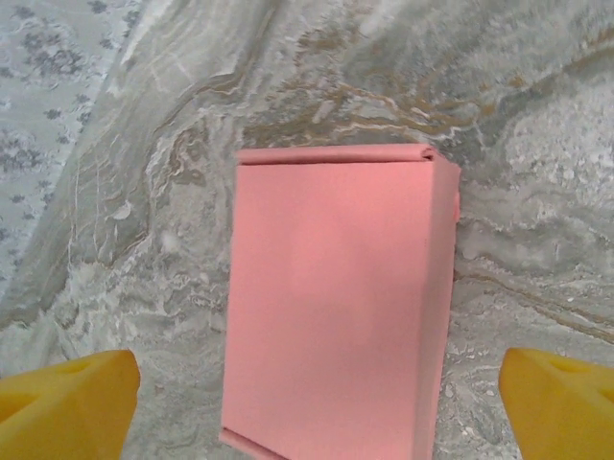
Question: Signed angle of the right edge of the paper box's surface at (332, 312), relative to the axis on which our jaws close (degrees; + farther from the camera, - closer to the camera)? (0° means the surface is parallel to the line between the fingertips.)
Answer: -32

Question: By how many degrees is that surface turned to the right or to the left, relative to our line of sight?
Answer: Left by 30 deg

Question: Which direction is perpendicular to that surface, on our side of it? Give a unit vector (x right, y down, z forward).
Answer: x=-0.55, y=-0.02, z=-0.84

